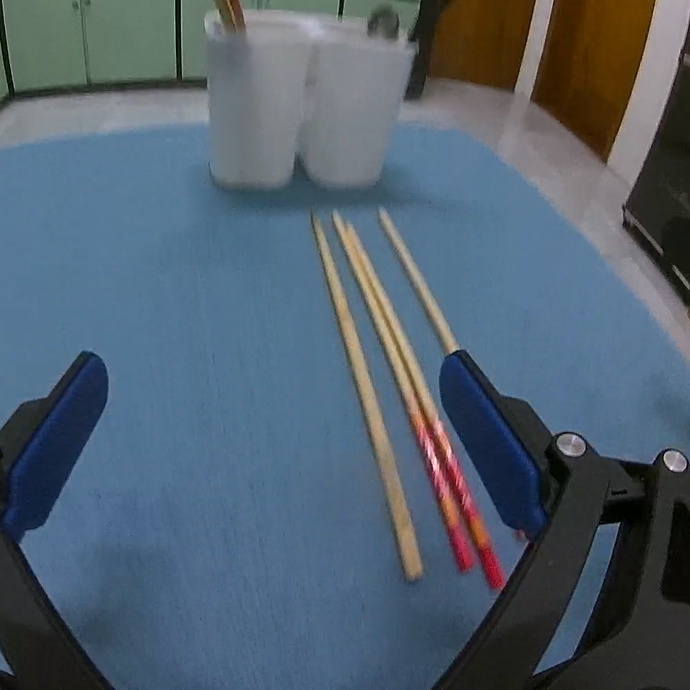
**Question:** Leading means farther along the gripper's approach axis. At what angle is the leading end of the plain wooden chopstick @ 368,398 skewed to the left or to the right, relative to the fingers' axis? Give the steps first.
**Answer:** Ends: upper 312,214; lower 416,580
Axis, lower to upper (right, down, forward): (-0.23, -0.79, 0.57)
Fingers: (-0.16, -0.48, 0.86)
Result: To the left by 7°.

